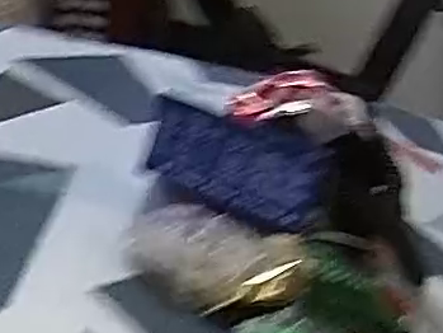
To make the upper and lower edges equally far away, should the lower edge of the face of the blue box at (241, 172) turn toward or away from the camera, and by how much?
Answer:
turn it 5° away from the camera
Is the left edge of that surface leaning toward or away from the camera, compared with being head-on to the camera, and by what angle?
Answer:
4° toward
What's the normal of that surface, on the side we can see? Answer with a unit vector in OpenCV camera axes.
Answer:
x=0.04, y=-0.10, z=-0.99
